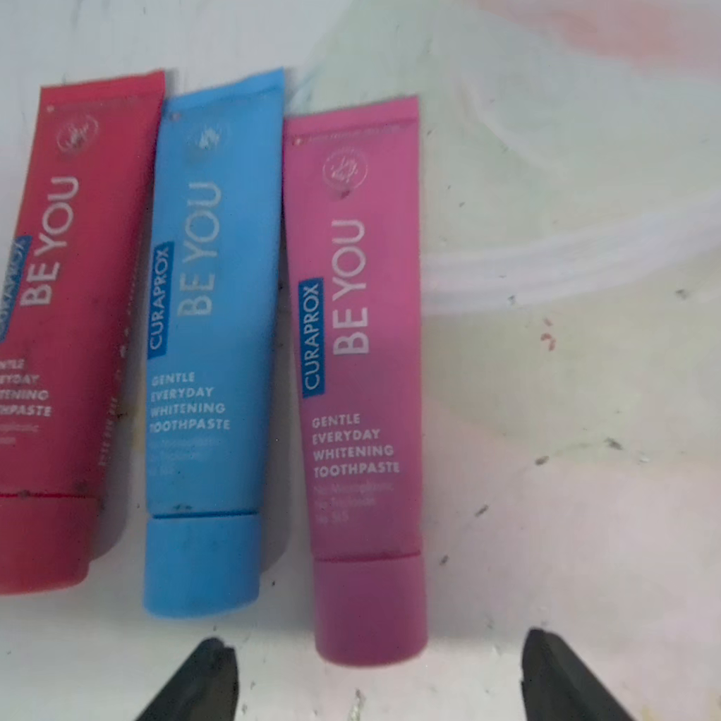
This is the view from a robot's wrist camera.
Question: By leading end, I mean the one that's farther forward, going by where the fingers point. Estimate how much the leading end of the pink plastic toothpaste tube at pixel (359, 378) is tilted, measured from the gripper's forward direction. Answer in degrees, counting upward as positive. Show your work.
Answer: Ends: upper (350, 99); lower (368, 665)
Axis, lower to upper (right, down, forward): x=-0.03, y=-0.95, z=0.30
Fingers: x=0.04, y=-0.44, z=0.90
Result: 47

